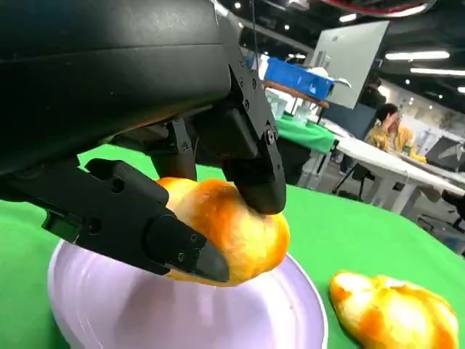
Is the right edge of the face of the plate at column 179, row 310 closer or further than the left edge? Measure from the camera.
Further
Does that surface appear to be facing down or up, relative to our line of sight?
Up
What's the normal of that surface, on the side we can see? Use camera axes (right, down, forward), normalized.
(0.30, -0.90, -0.32)
